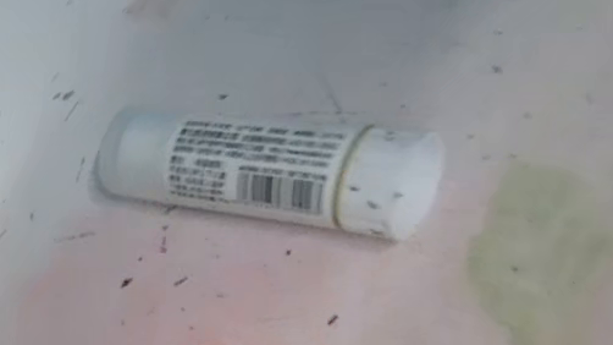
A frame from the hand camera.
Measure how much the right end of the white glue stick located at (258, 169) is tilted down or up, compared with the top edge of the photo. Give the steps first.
Ends: right (437, 191); left (99, 149)
Result: 7° down
